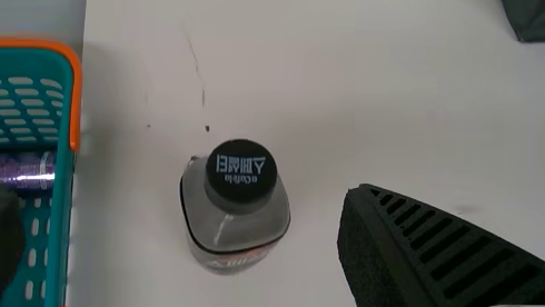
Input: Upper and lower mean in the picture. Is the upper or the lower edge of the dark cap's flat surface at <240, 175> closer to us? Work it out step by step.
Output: Normal (right, down, forward): (0.16, -0.42, -0.89)
Result: The lower edge
